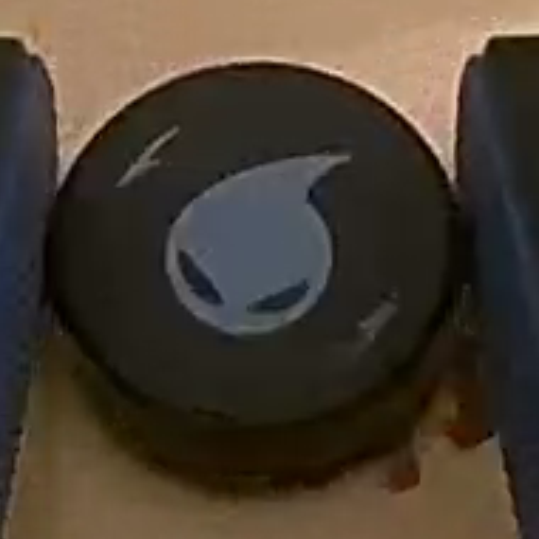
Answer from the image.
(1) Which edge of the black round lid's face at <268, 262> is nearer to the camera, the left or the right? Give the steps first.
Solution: Normal (right, down, forward): (-0.14, -0.14, -0.98)
Result: the right edge
